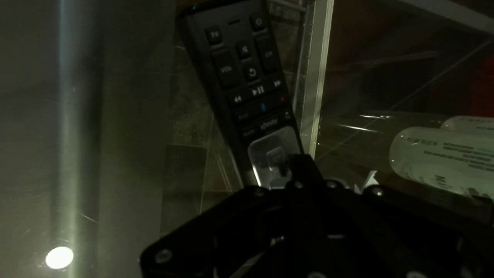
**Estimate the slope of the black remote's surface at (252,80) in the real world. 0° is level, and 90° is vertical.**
4°.

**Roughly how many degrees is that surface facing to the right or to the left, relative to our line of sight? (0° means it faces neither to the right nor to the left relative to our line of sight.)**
Right by 21°.

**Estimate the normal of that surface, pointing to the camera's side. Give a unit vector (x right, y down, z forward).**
(0.35, 0.15, -0.93)

